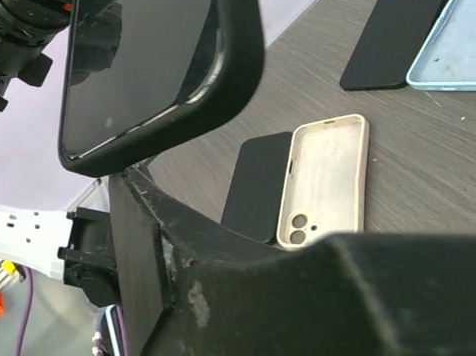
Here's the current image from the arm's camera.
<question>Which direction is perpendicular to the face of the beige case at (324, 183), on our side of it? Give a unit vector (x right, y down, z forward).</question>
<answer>x=-0.59, y=-0.50, z=-0.63</answer>
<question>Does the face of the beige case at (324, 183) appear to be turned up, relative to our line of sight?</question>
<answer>yes</answer>
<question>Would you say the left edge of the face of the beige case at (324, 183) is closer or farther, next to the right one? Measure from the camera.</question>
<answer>farther</answer>
